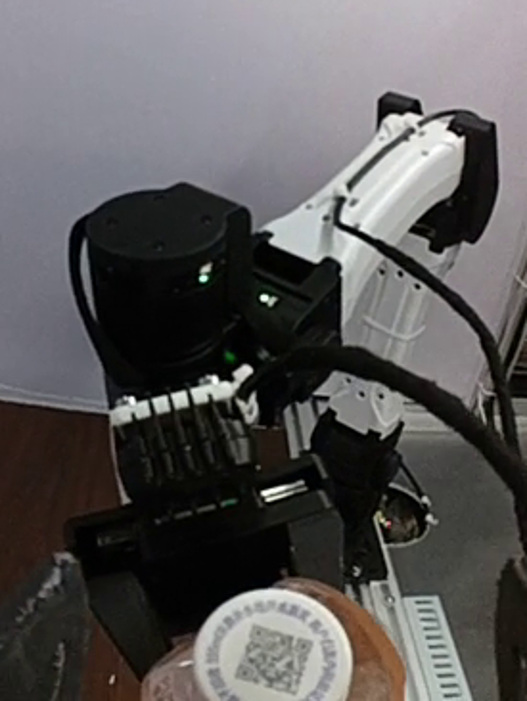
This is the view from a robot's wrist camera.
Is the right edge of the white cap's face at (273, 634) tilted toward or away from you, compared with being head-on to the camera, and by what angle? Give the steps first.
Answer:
Normal (right, down, forward): x=-0.05, y=-0.71, z=-0.70
Result: 2° toward.
